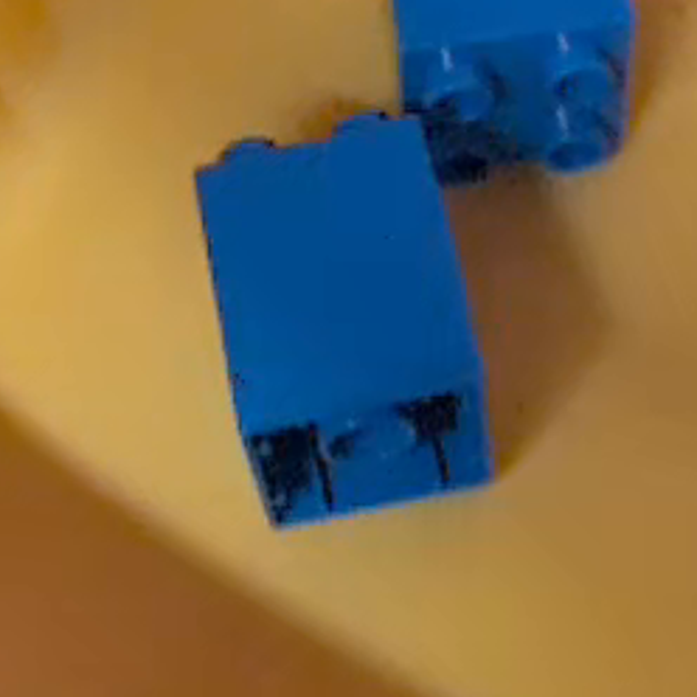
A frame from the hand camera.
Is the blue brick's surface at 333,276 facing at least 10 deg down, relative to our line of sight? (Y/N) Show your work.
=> Normal (right, down, forward): x=-0.10, y=-0.45, z=-0.89
Result: N
